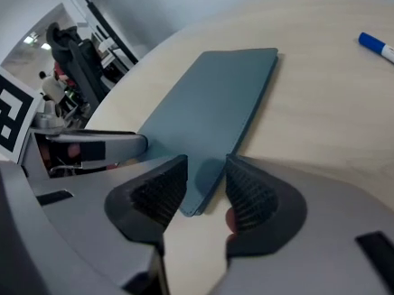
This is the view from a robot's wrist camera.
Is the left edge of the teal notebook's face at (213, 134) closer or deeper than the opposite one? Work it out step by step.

Normal (right, down, forward): x=-0.48, y=-0.34, z=-0.81
Result: deeper

